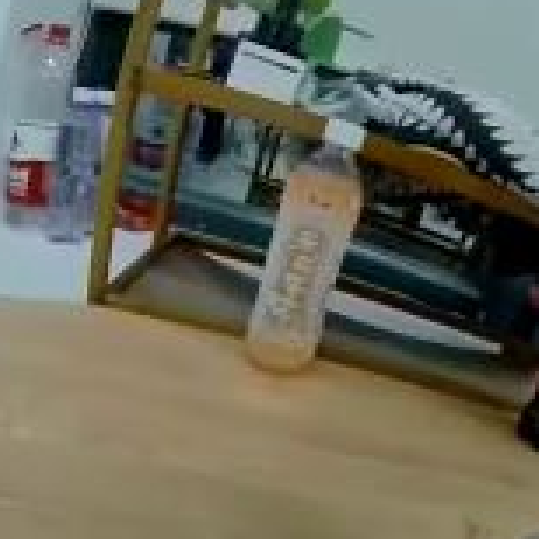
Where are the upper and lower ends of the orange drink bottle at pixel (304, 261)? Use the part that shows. (338, 148) and (276, 370)
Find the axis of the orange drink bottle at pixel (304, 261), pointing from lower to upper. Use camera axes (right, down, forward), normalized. x=0.23, y=-0.94, z=-0.26
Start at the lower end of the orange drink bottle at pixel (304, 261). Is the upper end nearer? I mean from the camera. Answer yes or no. Yes.
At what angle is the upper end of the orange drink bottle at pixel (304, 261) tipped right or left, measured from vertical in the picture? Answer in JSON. {"direction": "right", "degrees": 16}
